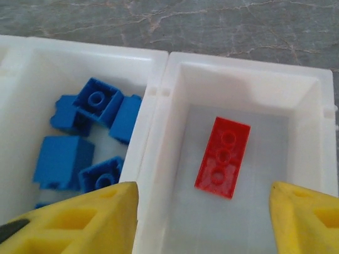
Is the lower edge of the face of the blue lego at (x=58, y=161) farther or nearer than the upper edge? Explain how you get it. Normal (right, down, forward): [-0.16, -0.30, -0.94]
Result: nearer
